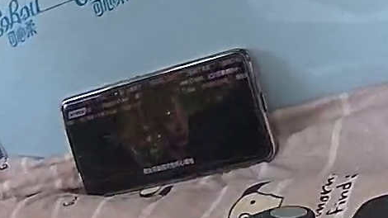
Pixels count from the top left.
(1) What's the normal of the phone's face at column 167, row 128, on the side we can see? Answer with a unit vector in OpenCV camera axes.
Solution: x=-0.43, y=0.07, z=-0.90
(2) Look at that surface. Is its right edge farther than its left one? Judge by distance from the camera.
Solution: no
